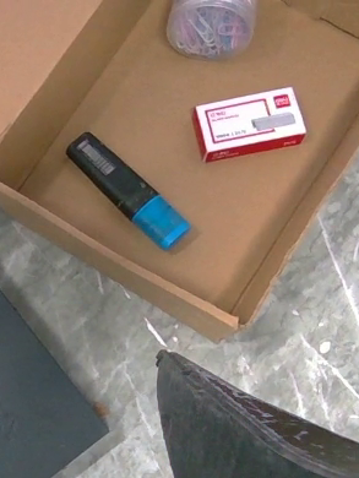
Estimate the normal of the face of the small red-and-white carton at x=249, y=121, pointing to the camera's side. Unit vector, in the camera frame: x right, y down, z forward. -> (0.13, -0.31, -0.94)
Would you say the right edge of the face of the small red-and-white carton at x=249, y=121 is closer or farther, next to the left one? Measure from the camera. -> farther
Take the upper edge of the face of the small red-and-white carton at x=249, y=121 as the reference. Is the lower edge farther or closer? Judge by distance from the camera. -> closer
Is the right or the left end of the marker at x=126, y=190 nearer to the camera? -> right
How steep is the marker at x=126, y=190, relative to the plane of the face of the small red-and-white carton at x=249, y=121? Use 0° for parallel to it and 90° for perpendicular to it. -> 2°
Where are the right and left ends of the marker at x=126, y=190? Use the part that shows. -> x=180, y=239 and x=73, y=141
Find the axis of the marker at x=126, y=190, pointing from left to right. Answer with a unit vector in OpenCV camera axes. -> (0.71, 0.68, -0.16)
